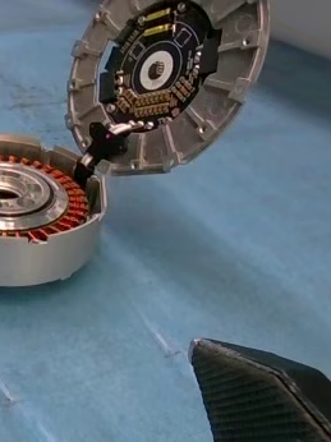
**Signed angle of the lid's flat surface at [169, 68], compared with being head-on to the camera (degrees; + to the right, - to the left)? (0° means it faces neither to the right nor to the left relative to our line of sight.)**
-24

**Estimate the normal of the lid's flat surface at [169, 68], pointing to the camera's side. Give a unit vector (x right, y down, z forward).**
(-0.40, 0.16, -0.90)

